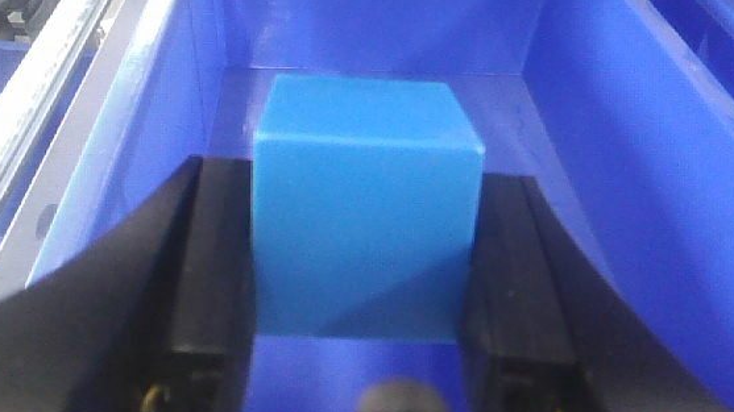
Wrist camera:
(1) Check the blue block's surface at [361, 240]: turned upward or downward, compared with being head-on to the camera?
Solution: Downward
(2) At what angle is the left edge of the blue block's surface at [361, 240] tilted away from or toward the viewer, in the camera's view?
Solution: Toward the viewer by 2°
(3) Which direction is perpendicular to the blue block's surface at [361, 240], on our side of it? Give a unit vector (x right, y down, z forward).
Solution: x=0.04, y=0.56, z=-0.83
